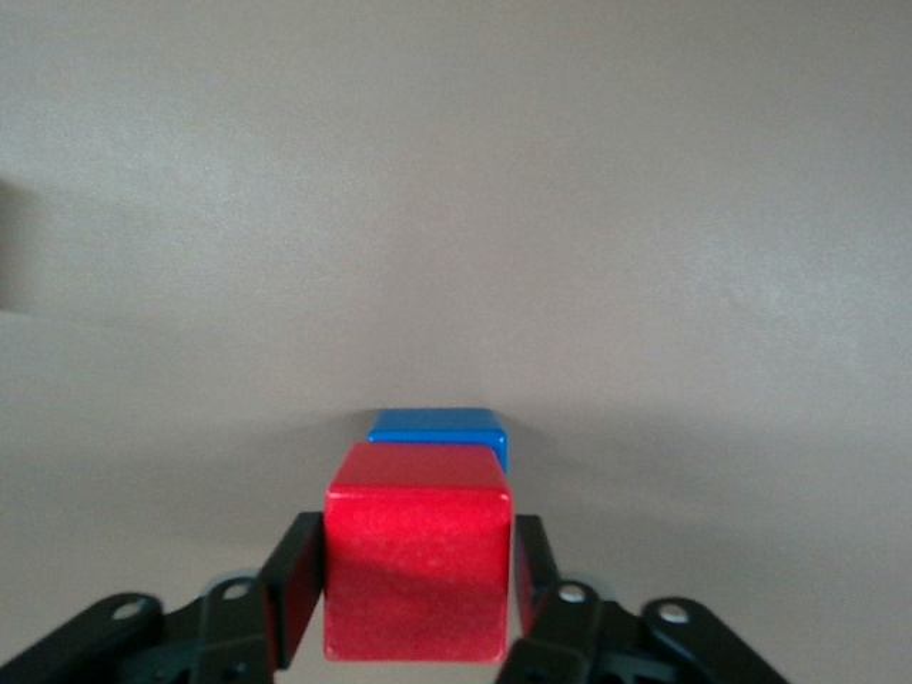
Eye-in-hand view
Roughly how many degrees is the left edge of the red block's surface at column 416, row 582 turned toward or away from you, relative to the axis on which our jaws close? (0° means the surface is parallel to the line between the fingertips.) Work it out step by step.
Normal (right, down, forward): [-0.01, 0.08, -1.00]
Line between the fingertips: [1.00, -0.01, 0.00]
Result: Away from me by 1 deg
